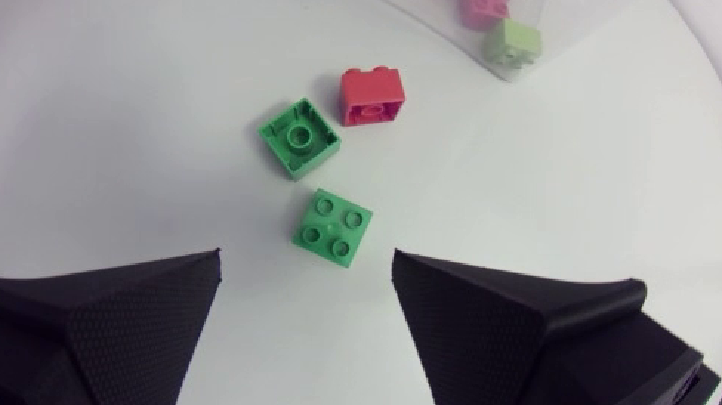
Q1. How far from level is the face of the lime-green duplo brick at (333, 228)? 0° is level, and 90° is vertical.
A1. 2 degrees

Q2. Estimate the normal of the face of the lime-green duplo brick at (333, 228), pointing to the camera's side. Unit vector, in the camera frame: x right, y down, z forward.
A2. [0.11, -0.10, -0.99]

